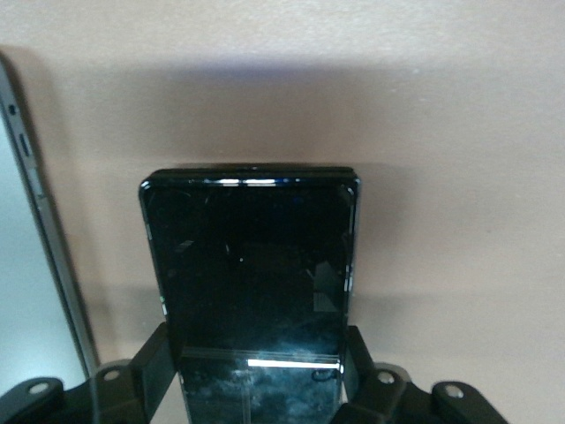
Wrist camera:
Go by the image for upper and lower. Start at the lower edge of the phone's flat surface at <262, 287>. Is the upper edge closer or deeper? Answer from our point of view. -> closer
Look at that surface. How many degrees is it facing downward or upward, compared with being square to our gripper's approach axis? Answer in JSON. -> {"direction": "down", "degrees": 16}
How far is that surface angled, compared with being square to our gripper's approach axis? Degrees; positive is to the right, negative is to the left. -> -3
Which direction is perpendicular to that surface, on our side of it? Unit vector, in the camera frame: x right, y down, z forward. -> (-0.05, 0.39, -0.92)
